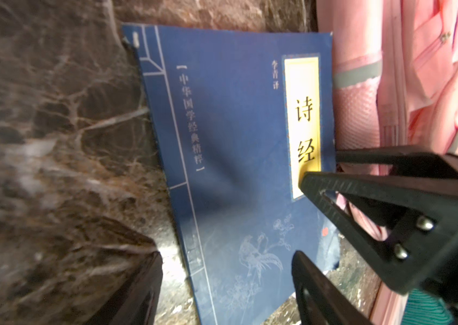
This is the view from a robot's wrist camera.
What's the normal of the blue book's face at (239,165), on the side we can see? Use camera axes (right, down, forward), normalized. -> (0.48, 0.18, -0.86)
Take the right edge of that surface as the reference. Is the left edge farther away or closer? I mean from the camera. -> Closer
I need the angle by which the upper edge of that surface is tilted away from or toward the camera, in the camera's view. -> 13° toward
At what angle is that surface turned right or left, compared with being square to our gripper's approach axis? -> 28° right
